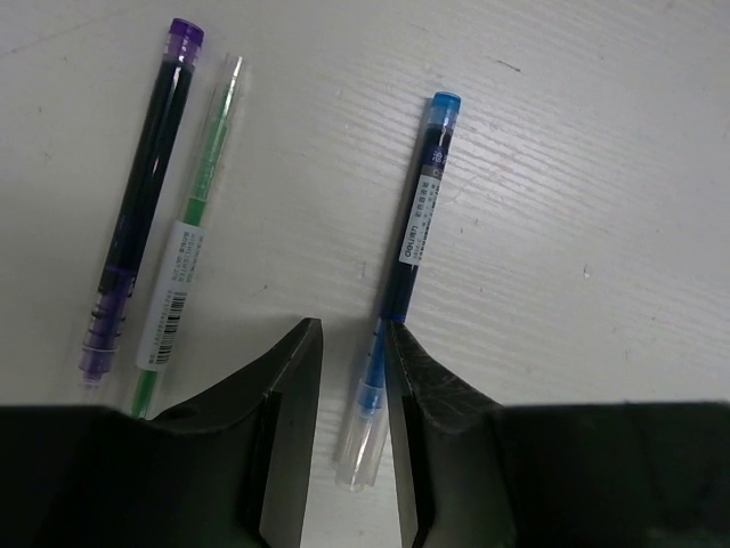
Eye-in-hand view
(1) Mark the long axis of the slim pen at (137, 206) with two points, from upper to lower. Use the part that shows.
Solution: (189, 23) and (89, 387)
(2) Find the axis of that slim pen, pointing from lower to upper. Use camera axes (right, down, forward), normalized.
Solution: x=0.30, y=-0.95, z=-0.06
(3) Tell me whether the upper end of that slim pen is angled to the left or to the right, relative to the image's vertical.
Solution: to the right
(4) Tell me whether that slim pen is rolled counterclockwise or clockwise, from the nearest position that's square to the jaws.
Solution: clockwise
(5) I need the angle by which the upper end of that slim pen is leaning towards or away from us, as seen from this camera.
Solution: 4 deg towards us
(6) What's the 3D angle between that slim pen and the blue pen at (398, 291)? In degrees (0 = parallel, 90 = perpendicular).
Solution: 5 deg
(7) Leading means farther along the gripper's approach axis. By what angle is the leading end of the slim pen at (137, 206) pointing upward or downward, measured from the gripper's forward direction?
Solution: 43 deg upward
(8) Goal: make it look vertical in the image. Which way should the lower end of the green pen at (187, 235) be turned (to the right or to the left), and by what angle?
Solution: turn it 15 deg to the right
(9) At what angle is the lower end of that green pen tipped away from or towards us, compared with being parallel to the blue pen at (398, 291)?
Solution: 3 deg towards us
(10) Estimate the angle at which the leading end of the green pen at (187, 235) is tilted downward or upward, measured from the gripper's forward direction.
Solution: 42 deg upward
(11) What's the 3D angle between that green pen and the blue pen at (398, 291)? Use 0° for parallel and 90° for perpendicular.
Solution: 5 deg
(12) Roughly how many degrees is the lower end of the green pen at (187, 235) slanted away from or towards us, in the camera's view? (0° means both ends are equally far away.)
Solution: 4 deg away from us
